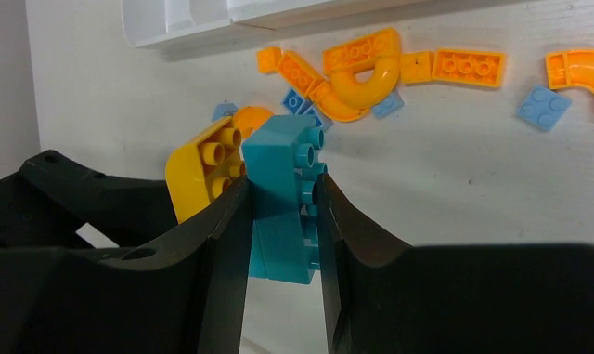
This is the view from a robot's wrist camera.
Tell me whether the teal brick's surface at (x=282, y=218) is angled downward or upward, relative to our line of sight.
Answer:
down
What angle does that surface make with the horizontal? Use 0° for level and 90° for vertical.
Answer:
23 deg
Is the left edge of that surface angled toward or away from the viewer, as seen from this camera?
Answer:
away
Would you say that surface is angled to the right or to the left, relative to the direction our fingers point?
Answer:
left
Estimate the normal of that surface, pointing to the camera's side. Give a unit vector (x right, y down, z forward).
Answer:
(-0.28, 0.40, -0.87)
